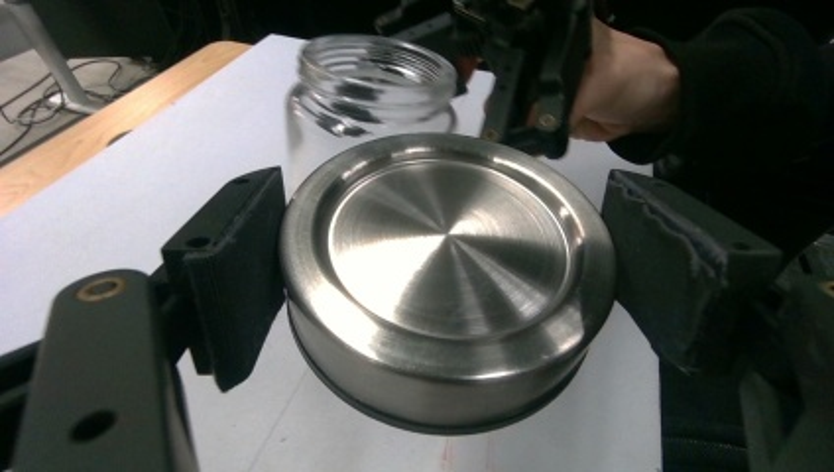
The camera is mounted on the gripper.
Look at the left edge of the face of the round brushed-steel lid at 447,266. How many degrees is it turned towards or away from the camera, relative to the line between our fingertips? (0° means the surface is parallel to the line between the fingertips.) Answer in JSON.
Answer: {"direction": "towards", "degrees": 4}
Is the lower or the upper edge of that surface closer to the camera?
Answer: lower
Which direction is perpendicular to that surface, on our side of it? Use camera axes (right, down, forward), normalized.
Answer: [0.06, -0.65, -0.76]
